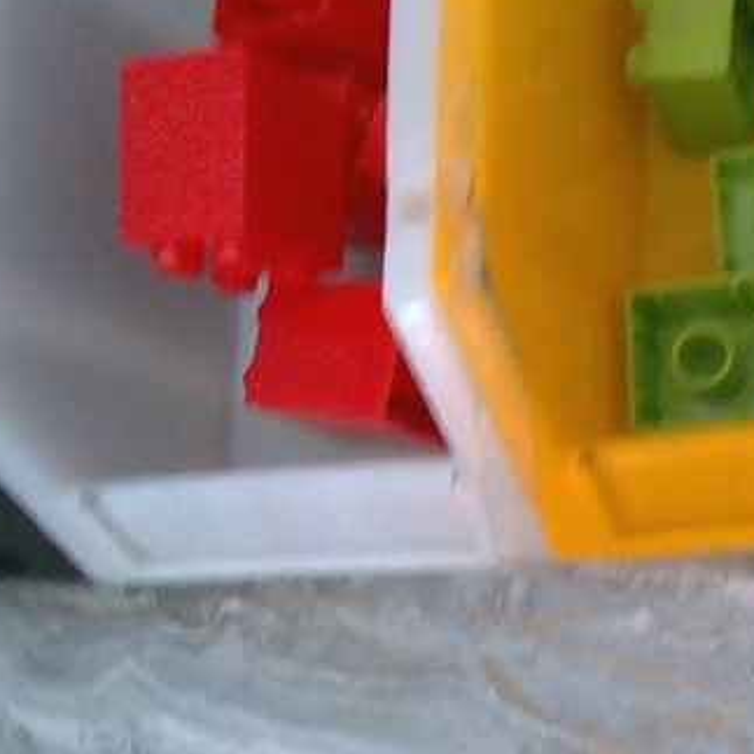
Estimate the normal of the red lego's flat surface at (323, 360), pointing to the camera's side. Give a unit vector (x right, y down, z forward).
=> [-0.56, -0.24, -0.79]
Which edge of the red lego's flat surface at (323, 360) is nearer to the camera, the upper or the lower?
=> the lower edge
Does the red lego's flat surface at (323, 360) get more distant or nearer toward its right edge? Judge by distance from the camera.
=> nearer
